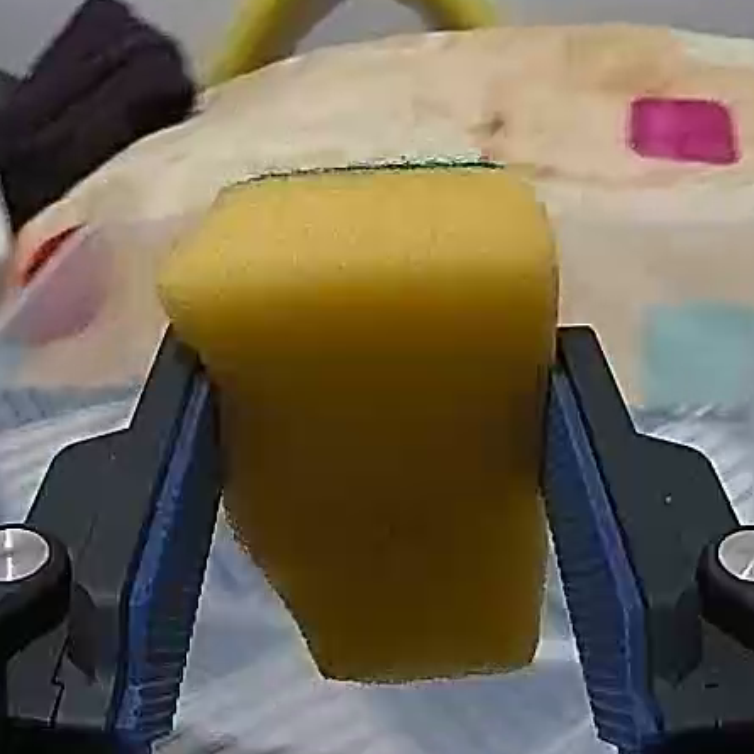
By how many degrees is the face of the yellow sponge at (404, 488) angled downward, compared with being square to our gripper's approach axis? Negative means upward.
13
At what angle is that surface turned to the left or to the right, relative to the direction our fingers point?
Right by 1 degree
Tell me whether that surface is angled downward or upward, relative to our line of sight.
Down
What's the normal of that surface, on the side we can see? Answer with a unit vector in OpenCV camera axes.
[0.02, 0.67, -0.74]
